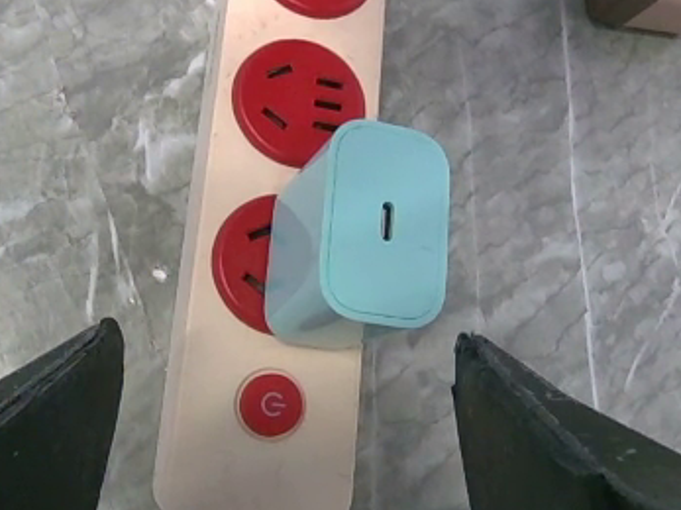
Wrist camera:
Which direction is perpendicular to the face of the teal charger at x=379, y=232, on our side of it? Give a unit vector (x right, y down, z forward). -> x=0.28, y=-0.21, z=-0.94
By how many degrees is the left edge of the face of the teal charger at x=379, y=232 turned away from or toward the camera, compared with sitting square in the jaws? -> 15° toward the camera.
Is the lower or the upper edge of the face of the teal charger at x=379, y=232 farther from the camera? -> The upper edge.
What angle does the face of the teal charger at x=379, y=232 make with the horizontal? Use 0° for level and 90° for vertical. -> 3°.
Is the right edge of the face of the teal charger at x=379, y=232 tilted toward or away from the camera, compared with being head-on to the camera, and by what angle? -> 19° away from the camera.
